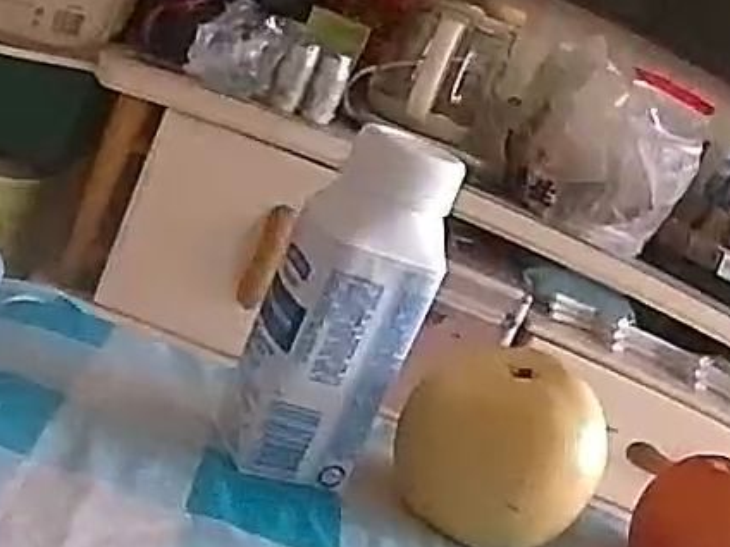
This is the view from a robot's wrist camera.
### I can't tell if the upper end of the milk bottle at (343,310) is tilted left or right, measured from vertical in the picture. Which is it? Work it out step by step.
Ends: upper (416,138); lower (271,484)
Result: Right

